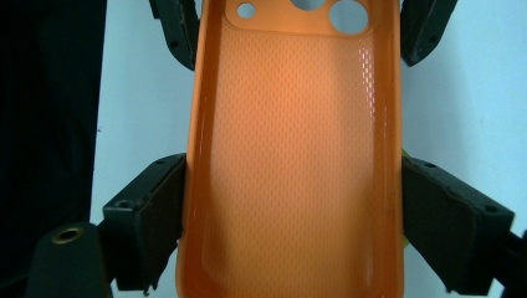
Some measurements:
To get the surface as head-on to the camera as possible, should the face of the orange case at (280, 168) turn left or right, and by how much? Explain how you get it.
Normal (right, down, forward): [0.02, -0.16, -0.99]
Result: Turn it left by 5°.
